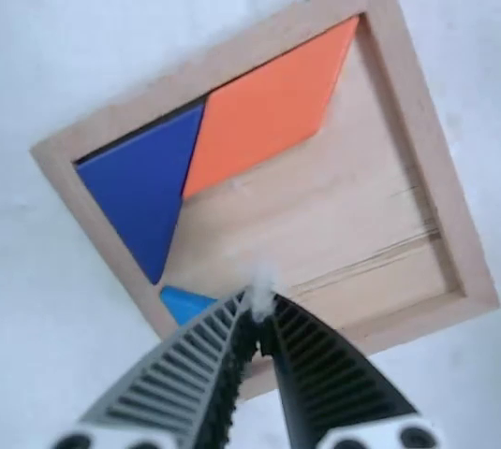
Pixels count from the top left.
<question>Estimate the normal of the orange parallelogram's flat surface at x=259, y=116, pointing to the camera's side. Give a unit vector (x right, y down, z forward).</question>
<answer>x=-0.02, y=0.43, z=-0.90</answer>
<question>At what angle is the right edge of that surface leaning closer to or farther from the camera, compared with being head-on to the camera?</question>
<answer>0°</answer>
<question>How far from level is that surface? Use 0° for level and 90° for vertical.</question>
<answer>2°</answer>
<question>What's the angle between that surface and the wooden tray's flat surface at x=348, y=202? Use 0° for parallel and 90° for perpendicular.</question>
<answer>3°</answer>
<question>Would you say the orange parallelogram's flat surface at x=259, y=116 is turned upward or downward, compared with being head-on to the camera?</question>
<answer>down</answer>
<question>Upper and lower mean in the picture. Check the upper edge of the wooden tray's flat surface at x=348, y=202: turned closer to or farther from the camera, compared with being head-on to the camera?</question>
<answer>closer</answer>
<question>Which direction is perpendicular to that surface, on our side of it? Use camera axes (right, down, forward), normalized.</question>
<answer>x=-0.07, y=0.43, z=-0.90</answer>
